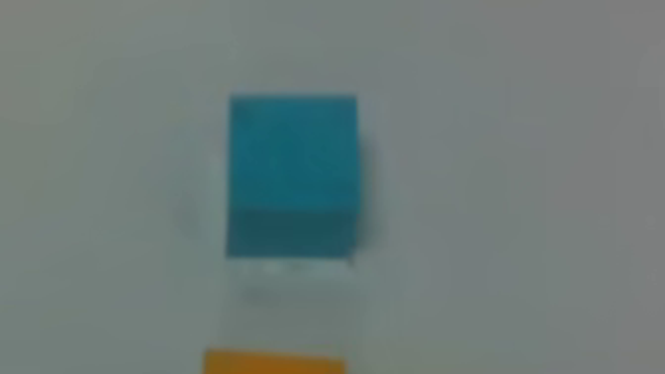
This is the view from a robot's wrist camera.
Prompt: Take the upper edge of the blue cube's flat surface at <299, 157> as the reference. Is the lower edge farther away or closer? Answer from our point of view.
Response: closer

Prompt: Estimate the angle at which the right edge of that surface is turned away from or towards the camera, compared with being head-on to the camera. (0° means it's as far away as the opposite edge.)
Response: 7° away

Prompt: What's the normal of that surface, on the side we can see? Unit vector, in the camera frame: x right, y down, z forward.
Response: [0.13, -0.48, -0.87]

